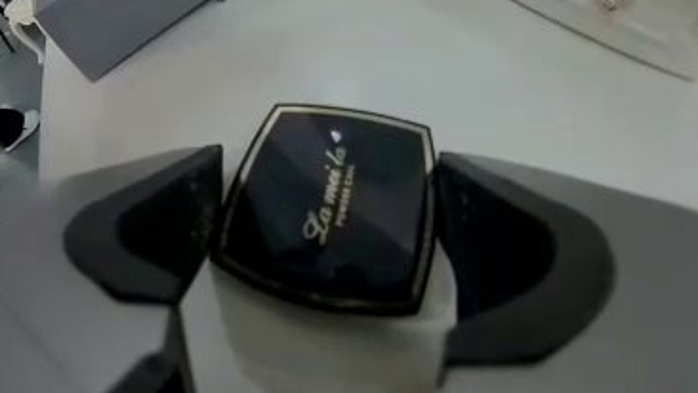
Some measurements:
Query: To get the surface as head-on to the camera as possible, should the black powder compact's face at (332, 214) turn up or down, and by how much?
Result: Turn it 10° down.
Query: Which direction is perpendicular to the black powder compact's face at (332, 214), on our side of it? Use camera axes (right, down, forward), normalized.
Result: [0.05, -0.23, -0.97]
